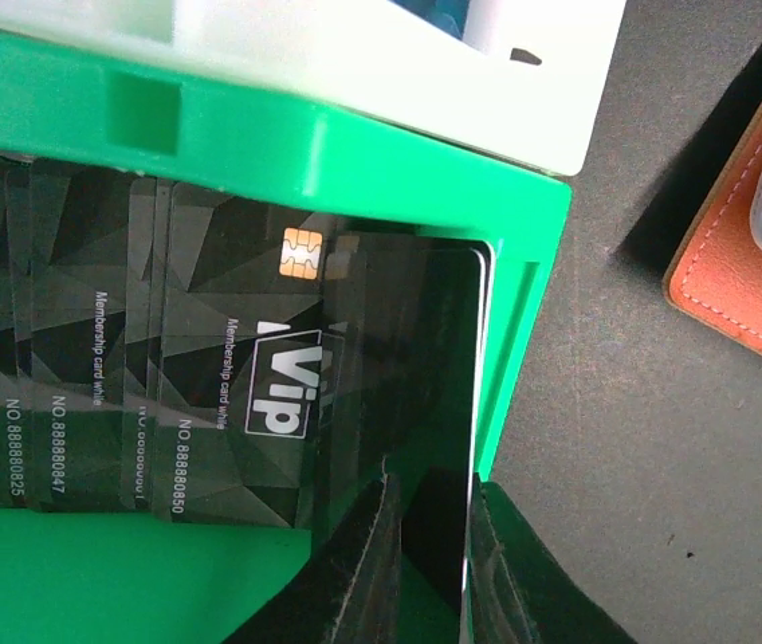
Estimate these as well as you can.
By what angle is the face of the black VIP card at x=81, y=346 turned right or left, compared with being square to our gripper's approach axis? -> Right by 5°
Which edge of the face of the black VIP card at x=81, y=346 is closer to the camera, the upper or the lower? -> Upper
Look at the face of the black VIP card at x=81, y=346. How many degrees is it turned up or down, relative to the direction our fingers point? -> Up by 10°
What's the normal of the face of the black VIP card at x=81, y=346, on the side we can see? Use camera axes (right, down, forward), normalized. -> x=-0.02, y=0.26, z=-0.97
